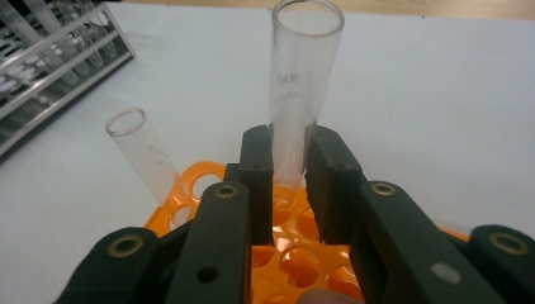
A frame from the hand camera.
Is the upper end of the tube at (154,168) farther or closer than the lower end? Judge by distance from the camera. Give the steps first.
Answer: Ends: upper (122,111); lower (184,221)
Axis, lower to upper (right, down, forward): (-0.03, -0.65, -0.76)
Result: closer
